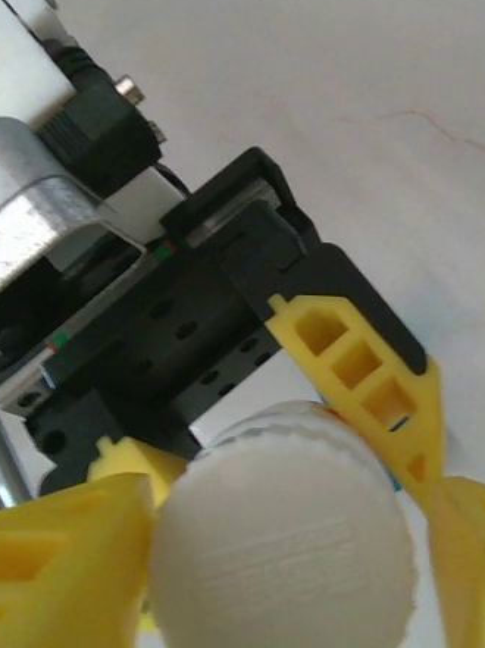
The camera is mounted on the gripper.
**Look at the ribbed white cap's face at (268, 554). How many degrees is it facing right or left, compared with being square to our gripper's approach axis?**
1 deg left

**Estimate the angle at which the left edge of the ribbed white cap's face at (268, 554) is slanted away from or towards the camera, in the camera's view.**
3 deg away from the camera

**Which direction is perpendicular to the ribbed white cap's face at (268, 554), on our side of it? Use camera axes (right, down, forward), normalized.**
[-0.09, -0.15, -0.99]

